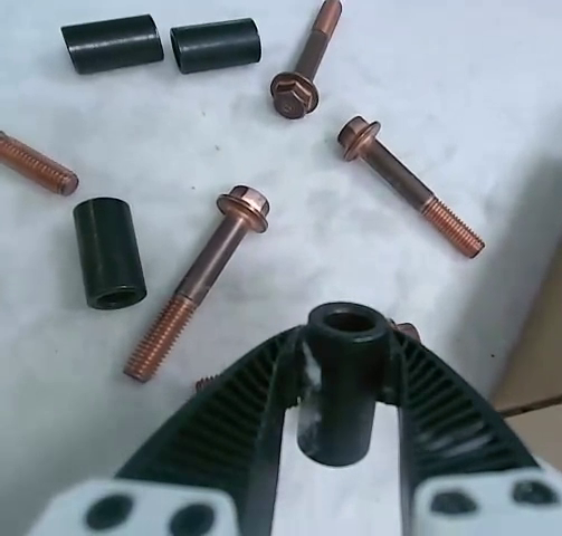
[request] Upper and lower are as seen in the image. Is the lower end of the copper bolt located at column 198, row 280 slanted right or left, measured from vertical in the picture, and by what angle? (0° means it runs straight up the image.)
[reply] 33 degrees left
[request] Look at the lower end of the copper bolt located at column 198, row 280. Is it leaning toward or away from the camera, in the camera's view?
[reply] Toward
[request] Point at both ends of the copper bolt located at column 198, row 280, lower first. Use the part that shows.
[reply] column 134, row 378 and column 257, row 191
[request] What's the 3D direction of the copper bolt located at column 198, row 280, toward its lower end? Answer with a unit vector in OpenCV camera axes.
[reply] [-0.48, 0.83, -0.30]
